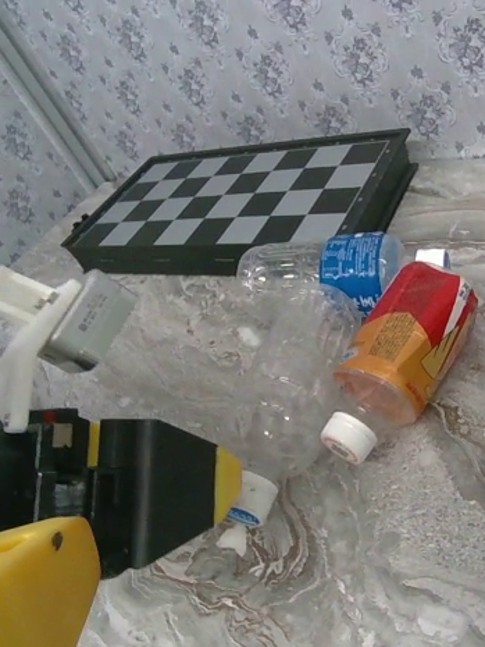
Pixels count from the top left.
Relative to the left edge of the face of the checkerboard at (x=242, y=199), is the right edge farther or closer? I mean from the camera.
closer

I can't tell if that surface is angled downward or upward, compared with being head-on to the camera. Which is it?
up

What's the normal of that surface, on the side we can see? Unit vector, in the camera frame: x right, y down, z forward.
(-0.42, -0.69, -0.60)

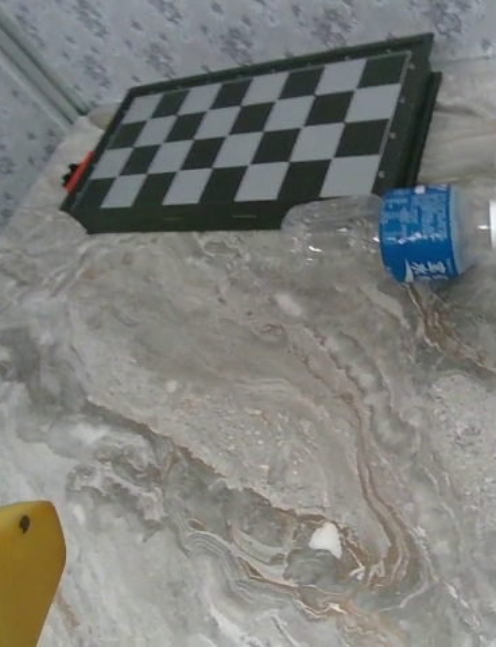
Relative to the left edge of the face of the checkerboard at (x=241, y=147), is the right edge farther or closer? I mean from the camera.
closer

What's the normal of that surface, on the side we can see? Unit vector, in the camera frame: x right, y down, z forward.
(-0.47, -0.47, -0.75)

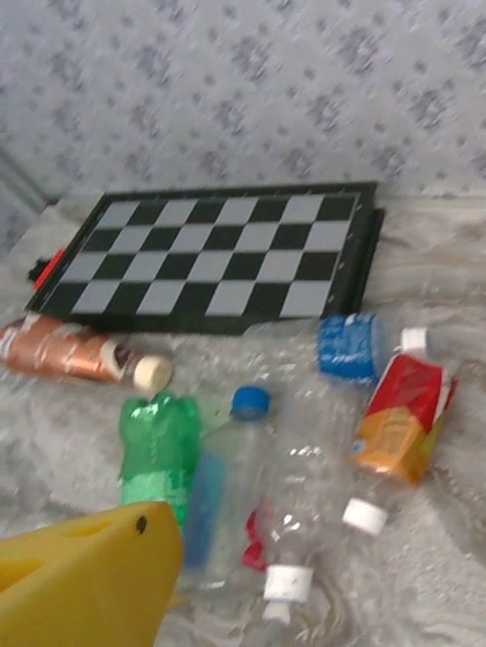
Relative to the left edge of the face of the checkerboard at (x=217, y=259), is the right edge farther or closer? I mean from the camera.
closer

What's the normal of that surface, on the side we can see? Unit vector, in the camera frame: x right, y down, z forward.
(-0.43, -0.56, -0.71)

